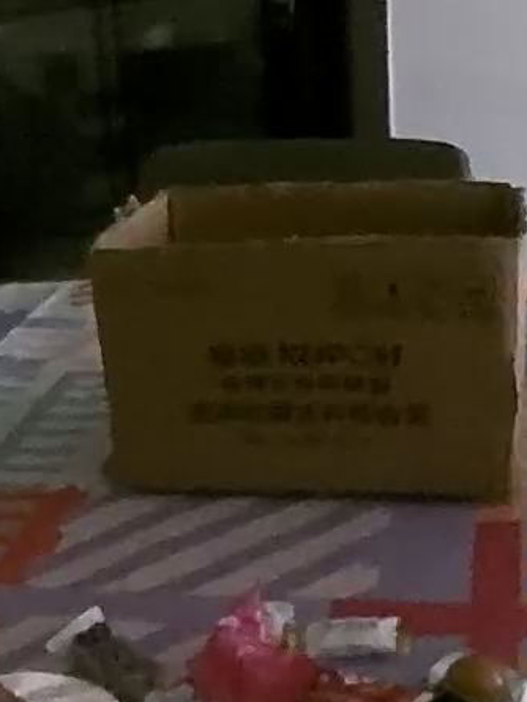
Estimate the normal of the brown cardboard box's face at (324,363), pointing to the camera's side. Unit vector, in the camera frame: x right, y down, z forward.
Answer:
x=-0.22, y=0.39, z=-0.89
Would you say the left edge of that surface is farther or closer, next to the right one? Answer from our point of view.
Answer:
Farther.
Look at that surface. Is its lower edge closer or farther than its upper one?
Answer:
Farther.
